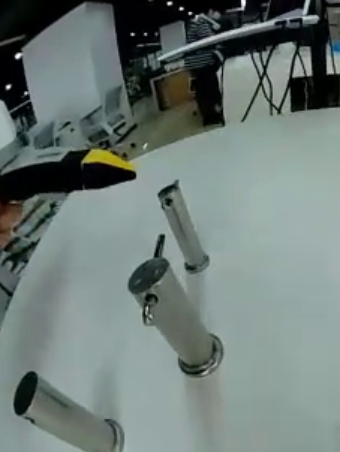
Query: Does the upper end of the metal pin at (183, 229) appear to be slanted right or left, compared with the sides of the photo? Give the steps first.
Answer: Ends: upper (166, 186); lower (201, 271)
Result: left
